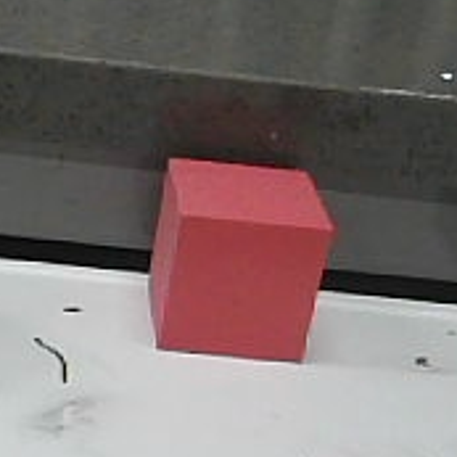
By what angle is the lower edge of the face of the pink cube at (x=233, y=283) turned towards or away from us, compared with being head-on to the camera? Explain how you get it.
Normal (right, down, forward): (0.09, 0.41, -0.91)
Result: 27 degrees away from us

